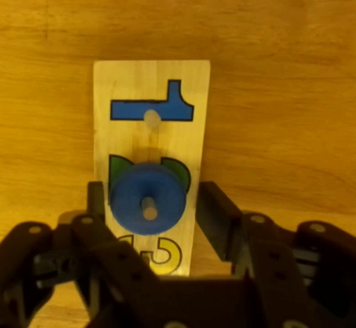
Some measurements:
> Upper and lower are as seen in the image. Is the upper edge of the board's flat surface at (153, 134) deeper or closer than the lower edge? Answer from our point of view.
closer
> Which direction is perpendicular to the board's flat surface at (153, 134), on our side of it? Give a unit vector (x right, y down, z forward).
(0.15, 0.27, -0.95)
